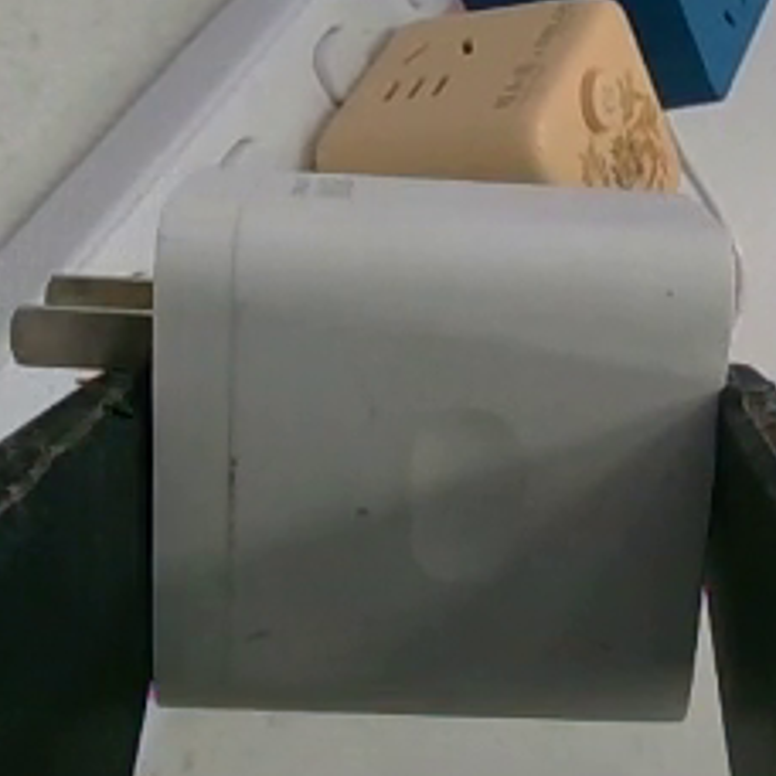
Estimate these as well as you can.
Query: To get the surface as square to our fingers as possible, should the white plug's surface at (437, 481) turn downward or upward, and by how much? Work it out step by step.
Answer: Normal (right, down, forward): (-0.02, 0.28, -0.96)
Fingers: (0.05, -0.84, 0.54)
Result: turn it 40 deg down
